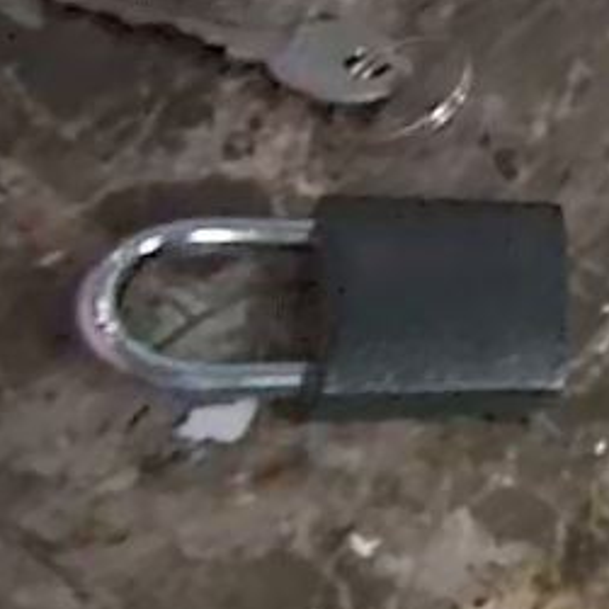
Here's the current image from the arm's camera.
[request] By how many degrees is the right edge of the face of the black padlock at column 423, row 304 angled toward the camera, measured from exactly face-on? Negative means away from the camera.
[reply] -9
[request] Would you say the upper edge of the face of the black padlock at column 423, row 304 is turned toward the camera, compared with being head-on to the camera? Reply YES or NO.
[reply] NO
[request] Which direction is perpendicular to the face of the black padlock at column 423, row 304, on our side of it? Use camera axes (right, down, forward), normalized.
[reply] x=0.11, y=-0.45, z=-0.89
